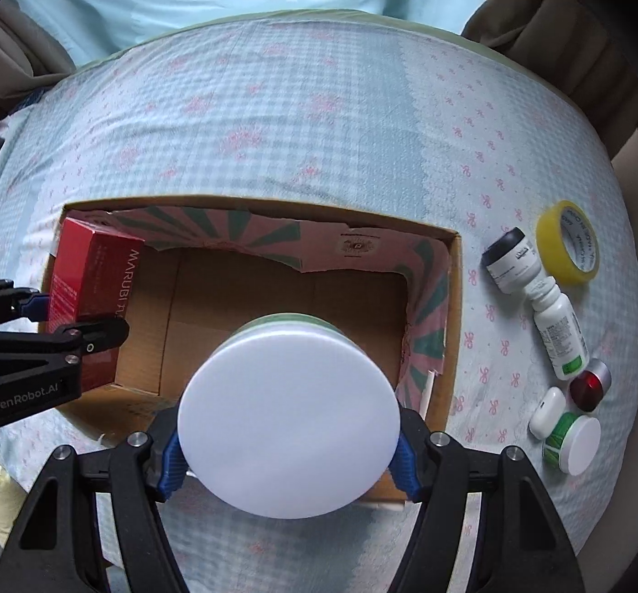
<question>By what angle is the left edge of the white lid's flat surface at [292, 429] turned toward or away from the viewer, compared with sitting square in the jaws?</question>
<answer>2 degrees away</answer>
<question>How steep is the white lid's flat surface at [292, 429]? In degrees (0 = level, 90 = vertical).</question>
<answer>10 degrees</answer>
